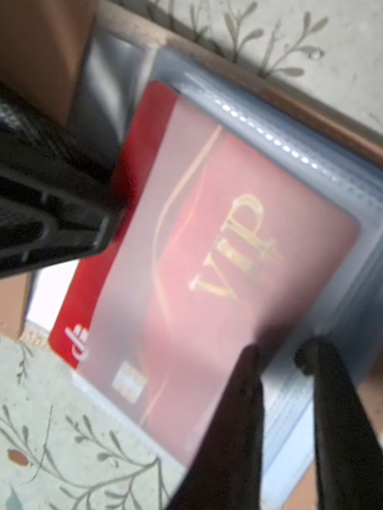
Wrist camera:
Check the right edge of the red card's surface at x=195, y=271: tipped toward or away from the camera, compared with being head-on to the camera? Toward the camera
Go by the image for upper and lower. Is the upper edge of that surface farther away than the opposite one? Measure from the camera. No
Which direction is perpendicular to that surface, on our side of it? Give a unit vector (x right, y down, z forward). x=-0.46, y=0.40, z=-0.80
